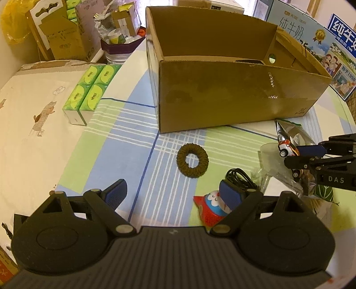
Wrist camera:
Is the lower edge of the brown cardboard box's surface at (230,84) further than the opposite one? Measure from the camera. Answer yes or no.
yes
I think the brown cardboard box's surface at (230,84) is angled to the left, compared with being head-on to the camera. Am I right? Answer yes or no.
no
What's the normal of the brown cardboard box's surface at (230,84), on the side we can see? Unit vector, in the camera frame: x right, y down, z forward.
[0.20, 0.88, -0.44]
